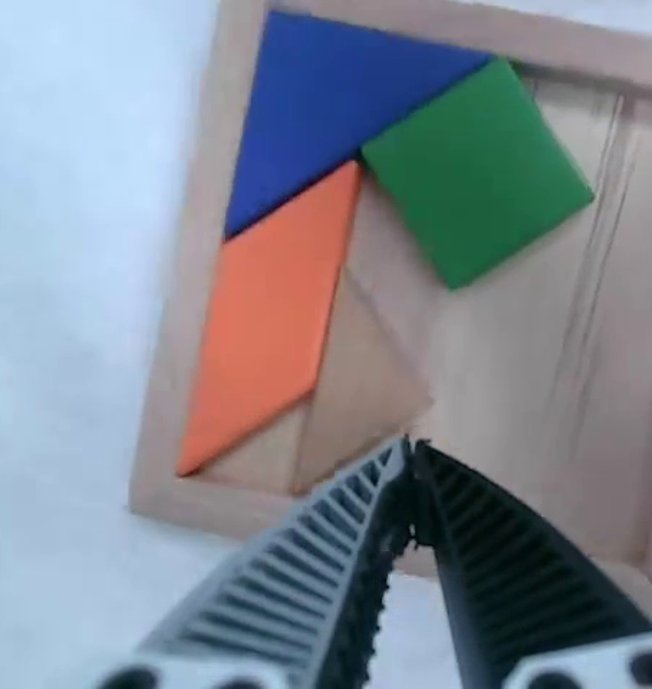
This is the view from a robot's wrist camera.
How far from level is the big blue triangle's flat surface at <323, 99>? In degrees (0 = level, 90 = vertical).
2°.
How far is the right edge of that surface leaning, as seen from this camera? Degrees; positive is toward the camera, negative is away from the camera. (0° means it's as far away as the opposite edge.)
16
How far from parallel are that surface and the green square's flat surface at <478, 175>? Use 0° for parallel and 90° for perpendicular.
1°.
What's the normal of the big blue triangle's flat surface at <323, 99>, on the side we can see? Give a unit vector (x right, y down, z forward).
[-0.27, -0.04, -0.96]
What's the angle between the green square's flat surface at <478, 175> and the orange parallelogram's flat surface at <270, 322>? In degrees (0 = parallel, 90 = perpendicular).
1°.
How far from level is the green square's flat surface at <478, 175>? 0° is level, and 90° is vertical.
2°.
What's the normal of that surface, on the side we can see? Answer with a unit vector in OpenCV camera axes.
[-0.26, -0.03, -0.97]
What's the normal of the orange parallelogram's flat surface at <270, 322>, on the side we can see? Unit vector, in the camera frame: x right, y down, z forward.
[-0.26, -0.05, -0.96]
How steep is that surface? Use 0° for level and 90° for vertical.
1°.
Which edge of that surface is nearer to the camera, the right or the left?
Right.
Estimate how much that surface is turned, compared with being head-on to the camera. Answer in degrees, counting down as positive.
-5
